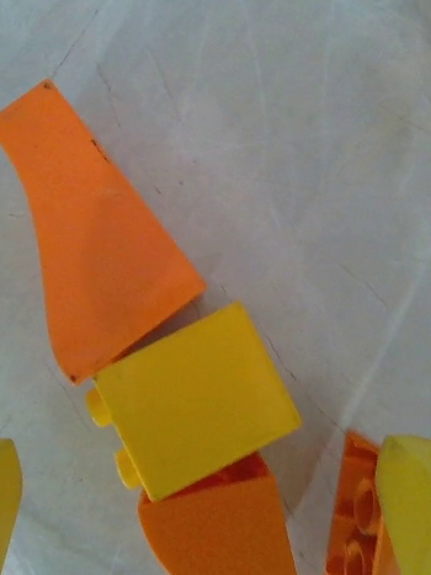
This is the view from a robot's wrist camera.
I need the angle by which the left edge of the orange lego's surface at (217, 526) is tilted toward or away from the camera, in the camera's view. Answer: toward by 2 degrees
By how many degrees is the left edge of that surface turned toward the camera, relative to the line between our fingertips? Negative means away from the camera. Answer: 0
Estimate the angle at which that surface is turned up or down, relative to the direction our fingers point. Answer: up by 32 degrees
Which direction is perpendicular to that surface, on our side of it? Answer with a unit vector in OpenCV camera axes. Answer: x=0.04, y=-0.08, z=-1.00
